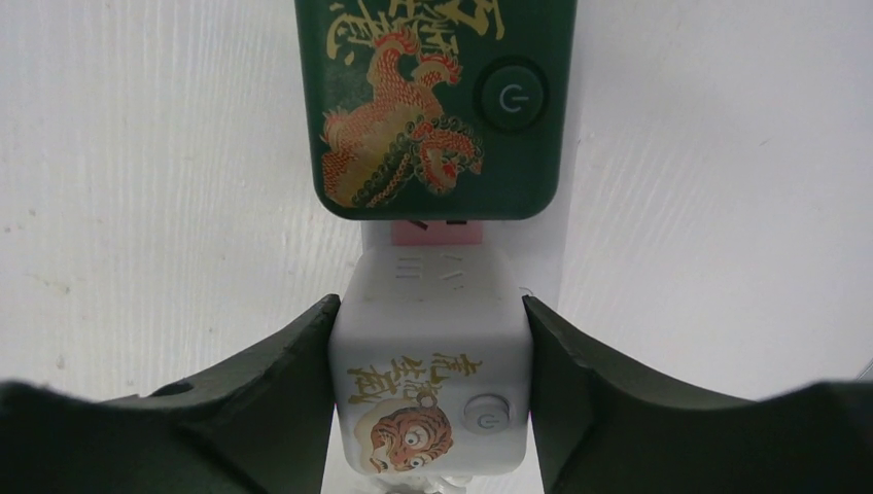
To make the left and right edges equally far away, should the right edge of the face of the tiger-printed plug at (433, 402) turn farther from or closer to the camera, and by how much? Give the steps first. Normal (right, down, forward): [0.01, 0.35, -0.94]
Result: 0°
